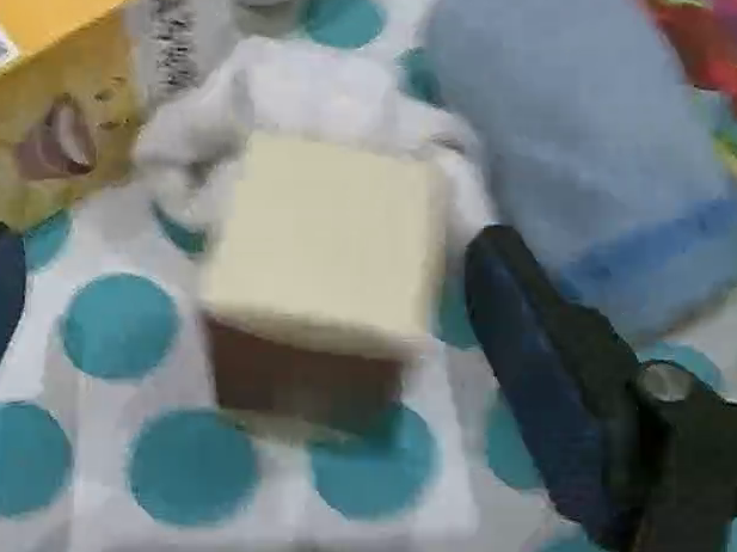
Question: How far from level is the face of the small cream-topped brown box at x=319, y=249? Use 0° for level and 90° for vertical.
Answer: 1 degree.

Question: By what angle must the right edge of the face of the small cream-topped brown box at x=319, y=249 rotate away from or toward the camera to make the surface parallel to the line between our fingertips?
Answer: Turn it away from the camera by 1 degree.

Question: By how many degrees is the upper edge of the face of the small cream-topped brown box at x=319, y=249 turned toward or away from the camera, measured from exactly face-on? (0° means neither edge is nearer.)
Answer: Away from the camera by 28 degrees.

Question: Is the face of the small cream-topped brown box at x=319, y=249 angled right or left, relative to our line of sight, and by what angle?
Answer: Right by 6 degrees.

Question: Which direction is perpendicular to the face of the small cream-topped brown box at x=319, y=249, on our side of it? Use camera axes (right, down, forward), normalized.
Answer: (0.14, -0.44, -0.89)

